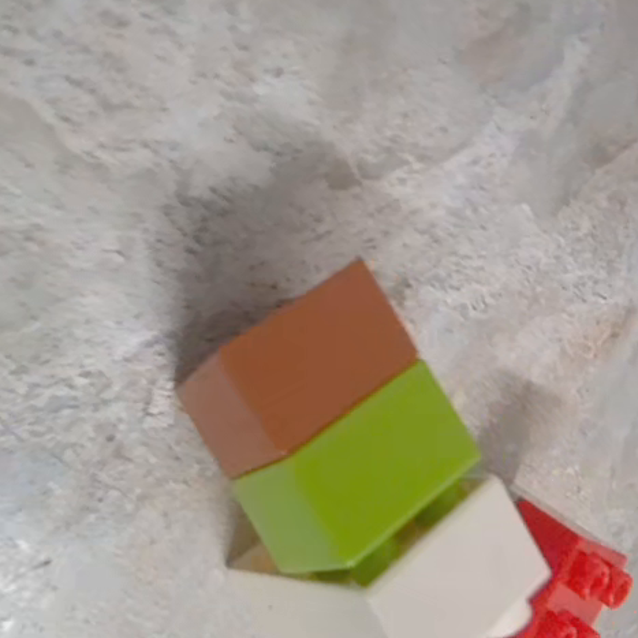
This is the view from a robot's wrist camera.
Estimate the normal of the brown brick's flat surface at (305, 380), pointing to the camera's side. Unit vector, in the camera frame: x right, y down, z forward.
[0.23, -0.25, -0.94]
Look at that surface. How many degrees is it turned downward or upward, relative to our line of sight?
11 deg up
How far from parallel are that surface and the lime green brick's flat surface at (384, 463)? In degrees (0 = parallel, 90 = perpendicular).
7 deg
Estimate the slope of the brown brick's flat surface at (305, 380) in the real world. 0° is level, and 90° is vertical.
47 deg
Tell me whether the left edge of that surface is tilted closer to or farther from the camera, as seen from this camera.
Closer
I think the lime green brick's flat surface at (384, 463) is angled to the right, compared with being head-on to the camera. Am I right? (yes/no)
Yes
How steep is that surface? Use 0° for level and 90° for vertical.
40 deg
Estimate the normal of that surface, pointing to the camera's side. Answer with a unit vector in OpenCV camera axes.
[0.31, -0.16, -0.94]
